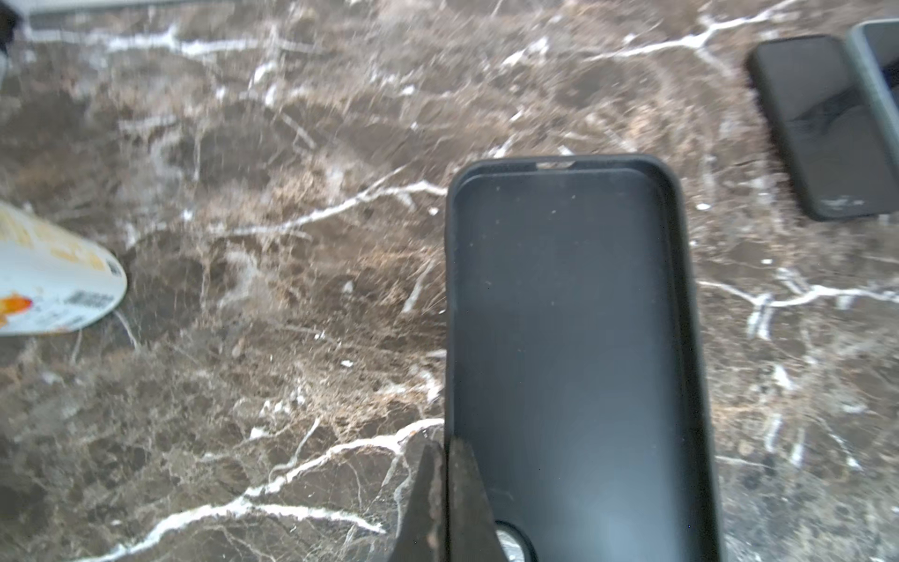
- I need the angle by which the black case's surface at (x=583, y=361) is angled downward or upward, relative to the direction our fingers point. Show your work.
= Normal (right, down, forward): (-0.04, -0.10, -0.99)
Fingers: (-0.02, -0.45, 0.89)
Result: 32° upward
